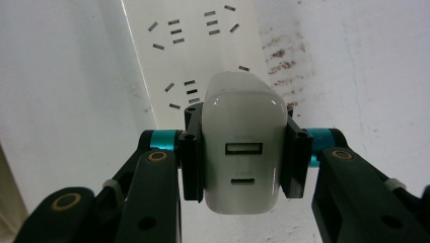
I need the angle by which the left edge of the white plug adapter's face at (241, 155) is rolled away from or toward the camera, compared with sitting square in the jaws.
1° toward the camera.

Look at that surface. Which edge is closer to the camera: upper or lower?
The upper edge.

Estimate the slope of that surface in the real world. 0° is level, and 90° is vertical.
9°.

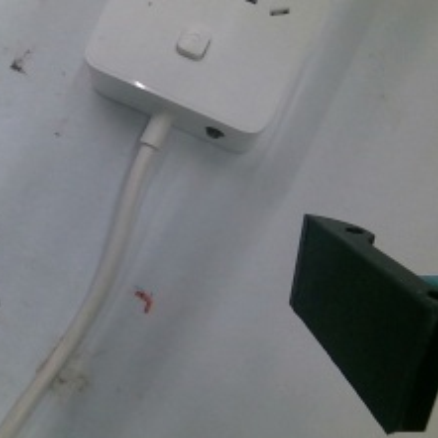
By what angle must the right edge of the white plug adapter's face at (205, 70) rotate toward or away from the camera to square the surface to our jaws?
Turn it 6° away from the camera.

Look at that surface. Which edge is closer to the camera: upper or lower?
The lower edge.

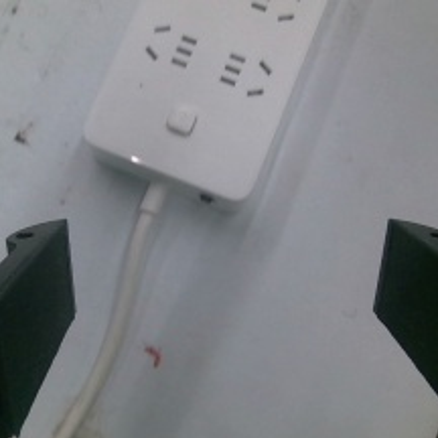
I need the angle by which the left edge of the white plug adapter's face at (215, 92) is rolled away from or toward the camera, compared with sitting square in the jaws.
0°.

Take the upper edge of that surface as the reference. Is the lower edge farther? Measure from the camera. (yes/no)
No.

